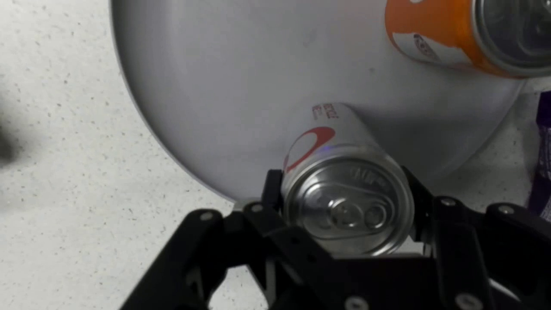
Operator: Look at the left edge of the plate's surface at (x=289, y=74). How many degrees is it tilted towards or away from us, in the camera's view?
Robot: 2 deg away
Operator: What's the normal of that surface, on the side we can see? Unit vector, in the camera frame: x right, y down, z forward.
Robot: (-0.08, 0.35, -0.93)
